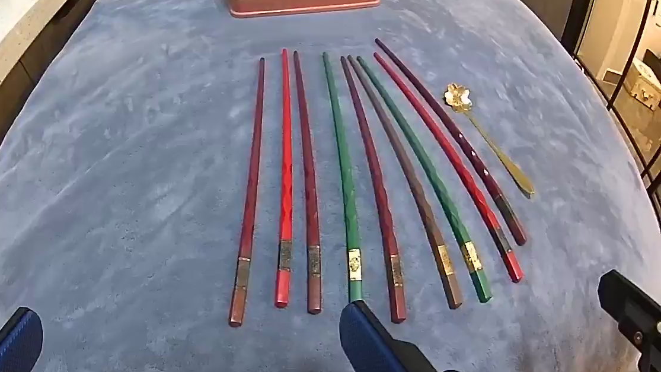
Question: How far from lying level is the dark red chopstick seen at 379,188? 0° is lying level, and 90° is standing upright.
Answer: 1°

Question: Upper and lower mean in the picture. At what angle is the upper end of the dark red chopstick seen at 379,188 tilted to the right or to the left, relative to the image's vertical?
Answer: 12° to the left

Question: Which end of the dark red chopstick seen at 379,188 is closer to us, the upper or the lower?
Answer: the lower end

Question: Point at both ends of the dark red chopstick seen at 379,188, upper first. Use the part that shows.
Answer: 342,57 and 399,322

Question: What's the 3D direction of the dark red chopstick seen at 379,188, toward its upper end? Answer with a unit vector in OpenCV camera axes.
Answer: (-0.10, -0.80, 0.59)

